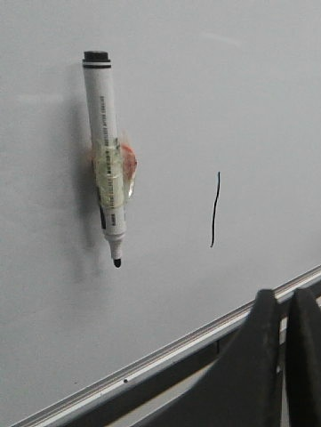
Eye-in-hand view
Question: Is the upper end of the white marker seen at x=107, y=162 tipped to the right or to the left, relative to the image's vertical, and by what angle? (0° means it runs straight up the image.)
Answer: to the left by 6 deg

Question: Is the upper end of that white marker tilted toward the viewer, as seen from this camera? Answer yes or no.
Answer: yes

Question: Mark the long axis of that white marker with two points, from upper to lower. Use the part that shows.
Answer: x=95, y=51 and x=118, y=267

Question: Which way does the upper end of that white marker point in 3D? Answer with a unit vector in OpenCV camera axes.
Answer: [-0.06, -0.93, -0.37]

